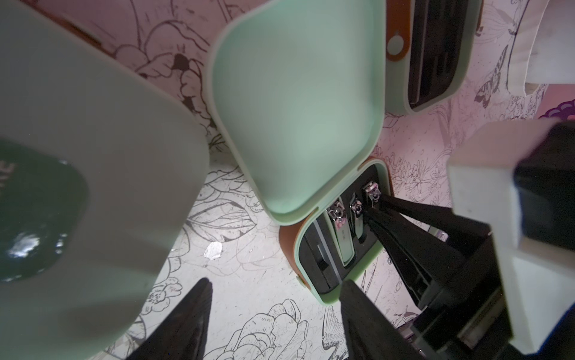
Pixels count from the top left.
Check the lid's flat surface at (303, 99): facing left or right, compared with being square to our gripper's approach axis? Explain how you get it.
Normal (right, down, forward): (0.46, 0.31, -0.83)
Fingers: (-0.04, -0.46, 0.88)
Result: Right.

